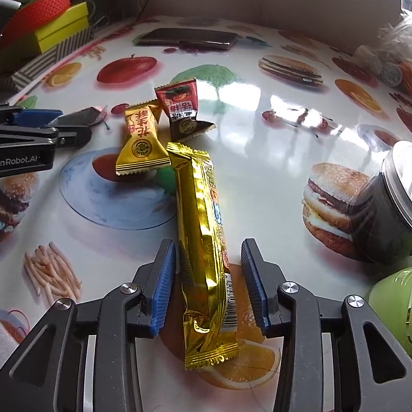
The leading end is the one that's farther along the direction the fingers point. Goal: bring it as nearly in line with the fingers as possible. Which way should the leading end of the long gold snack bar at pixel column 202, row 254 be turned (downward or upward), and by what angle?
Turn it down by 50 degrees
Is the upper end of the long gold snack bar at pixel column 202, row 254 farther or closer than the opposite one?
Farther
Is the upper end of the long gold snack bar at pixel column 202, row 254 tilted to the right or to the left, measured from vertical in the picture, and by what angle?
Left by 5 degrees
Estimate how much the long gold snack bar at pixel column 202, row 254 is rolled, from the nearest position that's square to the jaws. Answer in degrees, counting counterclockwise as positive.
7
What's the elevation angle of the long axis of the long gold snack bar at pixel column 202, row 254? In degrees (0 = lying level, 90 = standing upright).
8 degrees
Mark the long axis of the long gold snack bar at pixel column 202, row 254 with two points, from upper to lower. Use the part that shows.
column 193, row 140 and column 213, row 367
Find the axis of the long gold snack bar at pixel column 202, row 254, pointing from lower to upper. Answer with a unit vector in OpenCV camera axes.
x=-0.09, y=-0.93, z=0.35
